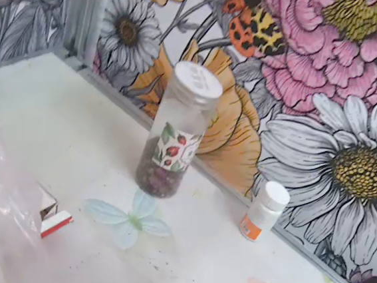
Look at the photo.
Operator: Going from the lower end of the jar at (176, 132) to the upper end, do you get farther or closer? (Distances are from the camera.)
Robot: Closer
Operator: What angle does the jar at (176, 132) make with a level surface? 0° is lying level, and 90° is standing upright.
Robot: 87°
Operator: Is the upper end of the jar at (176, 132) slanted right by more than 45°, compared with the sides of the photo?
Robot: No
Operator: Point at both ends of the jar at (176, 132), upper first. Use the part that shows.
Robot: (204, 67) and (150, 194)
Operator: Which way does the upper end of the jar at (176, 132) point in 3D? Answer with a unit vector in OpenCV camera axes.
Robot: x=0.39, y=-0.76, z=-0.51
